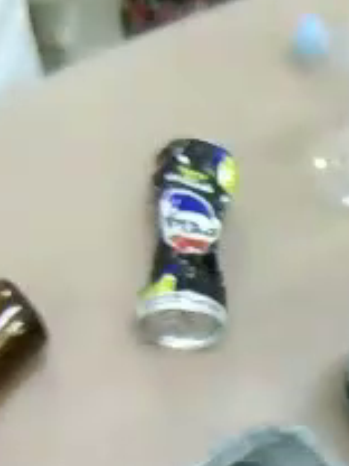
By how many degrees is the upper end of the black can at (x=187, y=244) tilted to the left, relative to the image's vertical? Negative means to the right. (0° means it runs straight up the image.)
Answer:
-4
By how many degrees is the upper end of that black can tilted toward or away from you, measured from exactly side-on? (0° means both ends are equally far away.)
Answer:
33 degrees away
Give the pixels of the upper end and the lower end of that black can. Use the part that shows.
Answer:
(x=196, y=139) and (x=182, y=348)
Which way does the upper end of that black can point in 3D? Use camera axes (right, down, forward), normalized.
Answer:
(0.06, -0.84, 0.54)
